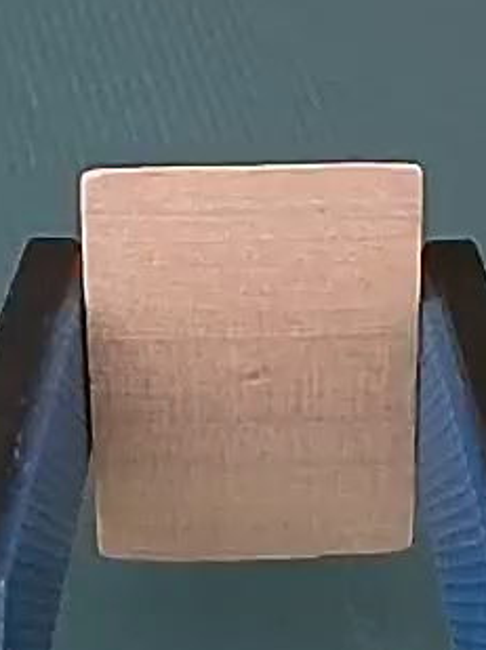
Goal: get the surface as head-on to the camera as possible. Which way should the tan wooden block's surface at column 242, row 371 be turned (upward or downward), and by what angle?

turn it 23 degrees up

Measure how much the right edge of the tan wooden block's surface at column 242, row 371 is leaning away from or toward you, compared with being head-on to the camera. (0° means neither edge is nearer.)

1 degree toward

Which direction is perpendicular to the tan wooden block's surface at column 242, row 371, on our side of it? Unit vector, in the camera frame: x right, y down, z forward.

x=-0.02, y=0.35, z=-0.94

